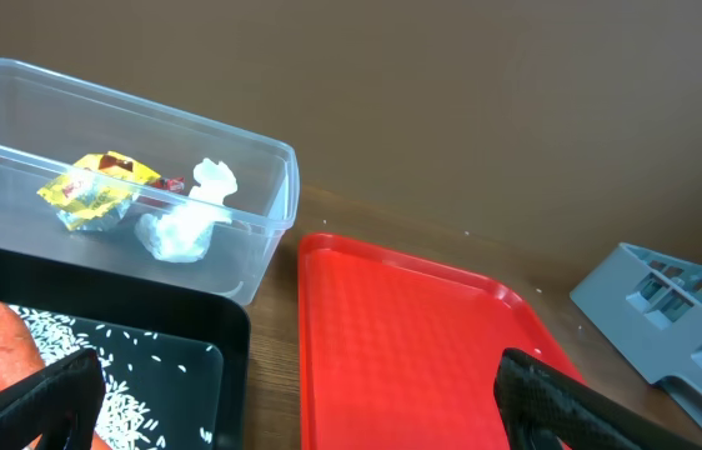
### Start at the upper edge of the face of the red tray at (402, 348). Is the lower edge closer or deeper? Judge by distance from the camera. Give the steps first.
Normal (right, down, forward): [0.37, -0.82, -0.44]
Result: Closer.

